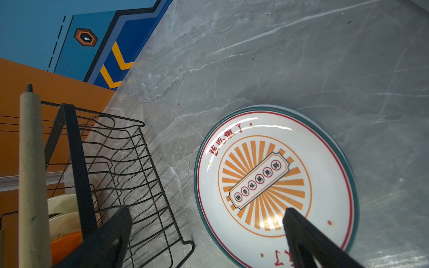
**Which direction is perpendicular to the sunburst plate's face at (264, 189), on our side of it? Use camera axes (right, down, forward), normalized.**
(-0.55, -0.05, -0.83)

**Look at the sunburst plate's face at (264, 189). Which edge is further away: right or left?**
left

